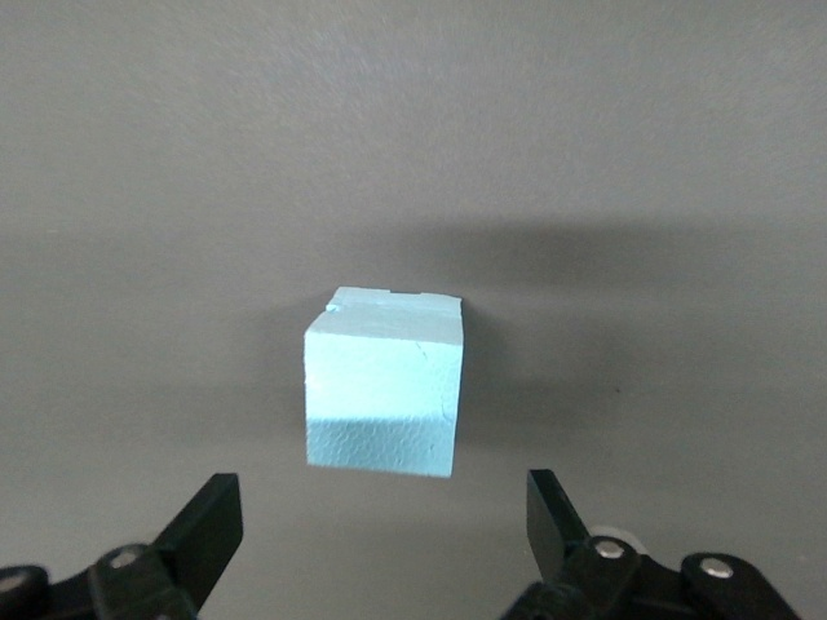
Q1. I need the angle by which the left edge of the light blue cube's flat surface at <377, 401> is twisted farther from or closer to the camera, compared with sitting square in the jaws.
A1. Farther by 4 degrees

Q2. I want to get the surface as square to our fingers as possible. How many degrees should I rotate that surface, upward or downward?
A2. Turn it up by 12 degrees

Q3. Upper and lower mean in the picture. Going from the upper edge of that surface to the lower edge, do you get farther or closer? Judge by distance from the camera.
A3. Farther

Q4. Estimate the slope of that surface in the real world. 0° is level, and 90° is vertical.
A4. 1 degree

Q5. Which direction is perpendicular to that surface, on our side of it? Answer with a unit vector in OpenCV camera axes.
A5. [-0.07, 0.28, -0.96]

